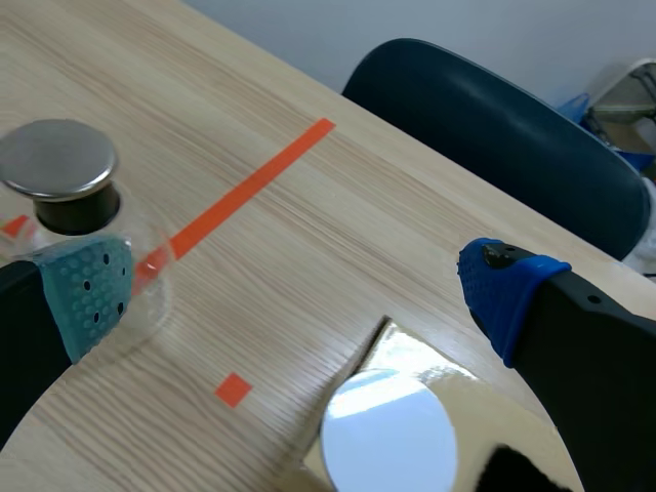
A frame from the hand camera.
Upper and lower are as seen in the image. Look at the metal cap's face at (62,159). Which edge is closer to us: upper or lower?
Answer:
The lower edge
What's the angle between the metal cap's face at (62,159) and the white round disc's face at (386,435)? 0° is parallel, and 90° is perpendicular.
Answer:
3 degrees
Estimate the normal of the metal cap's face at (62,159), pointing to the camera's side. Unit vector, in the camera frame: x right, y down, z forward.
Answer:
x=0.24, y=-0.54, z=-0.80
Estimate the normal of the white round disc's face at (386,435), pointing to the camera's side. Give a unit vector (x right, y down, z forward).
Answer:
x=0.20, y=-0.56, z=-0.80
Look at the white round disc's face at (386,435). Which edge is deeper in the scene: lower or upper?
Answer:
The upper edge
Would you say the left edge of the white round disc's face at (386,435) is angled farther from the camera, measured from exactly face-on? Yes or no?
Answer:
No
